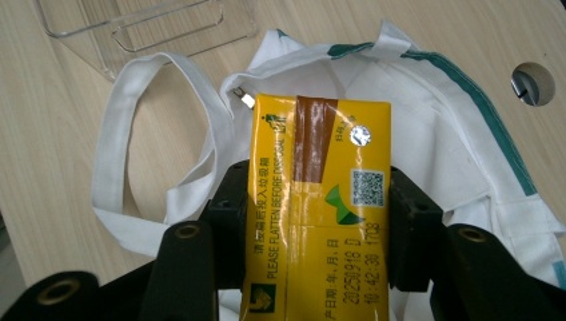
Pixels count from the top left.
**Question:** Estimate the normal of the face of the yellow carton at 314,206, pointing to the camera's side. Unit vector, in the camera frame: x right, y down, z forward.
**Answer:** (-0.03, -0.17, -0.99)

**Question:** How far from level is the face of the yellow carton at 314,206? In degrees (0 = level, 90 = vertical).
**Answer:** 6°

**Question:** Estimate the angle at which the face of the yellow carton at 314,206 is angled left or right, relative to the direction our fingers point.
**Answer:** left by 2°

